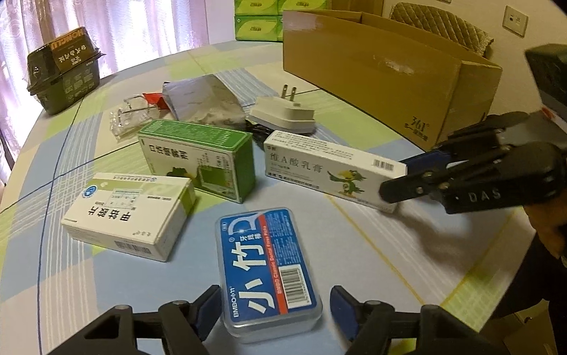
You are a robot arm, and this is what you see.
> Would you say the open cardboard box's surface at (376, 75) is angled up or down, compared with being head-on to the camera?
Down
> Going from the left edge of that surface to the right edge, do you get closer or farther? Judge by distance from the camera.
Closer
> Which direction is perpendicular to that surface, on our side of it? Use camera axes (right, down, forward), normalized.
(-0.83, 0.39, -0.40)
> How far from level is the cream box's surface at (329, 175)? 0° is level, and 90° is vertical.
87°
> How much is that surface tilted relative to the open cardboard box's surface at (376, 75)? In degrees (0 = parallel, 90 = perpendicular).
35°
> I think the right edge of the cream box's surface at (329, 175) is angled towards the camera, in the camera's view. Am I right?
Yes
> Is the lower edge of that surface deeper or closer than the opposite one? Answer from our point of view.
Deeper
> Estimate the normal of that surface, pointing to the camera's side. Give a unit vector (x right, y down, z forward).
(-0.37, 0.57, -0.73)
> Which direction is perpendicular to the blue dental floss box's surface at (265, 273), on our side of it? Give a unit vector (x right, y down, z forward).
(0.04, -0.80, -0.60)
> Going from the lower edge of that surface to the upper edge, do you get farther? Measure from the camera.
Yes
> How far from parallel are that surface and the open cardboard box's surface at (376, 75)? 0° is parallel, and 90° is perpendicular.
84°
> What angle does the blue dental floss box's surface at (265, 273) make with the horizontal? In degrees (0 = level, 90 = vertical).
5°
